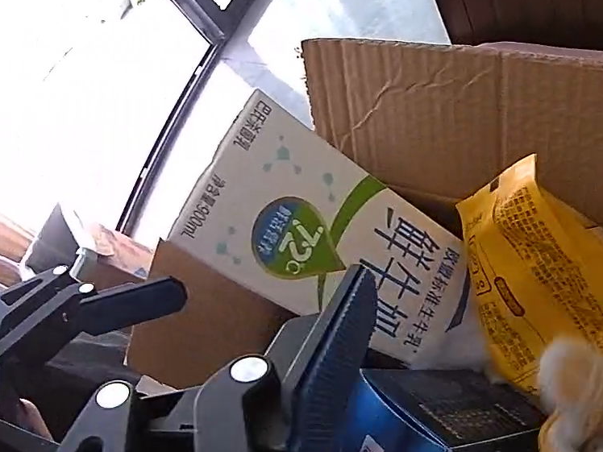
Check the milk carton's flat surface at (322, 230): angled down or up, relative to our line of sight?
Down
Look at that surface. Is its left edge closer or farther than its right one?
Closer
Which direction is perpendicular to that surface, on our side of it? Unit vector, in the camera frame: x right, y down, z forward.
x=0.35, y=0.13, z=-0.93
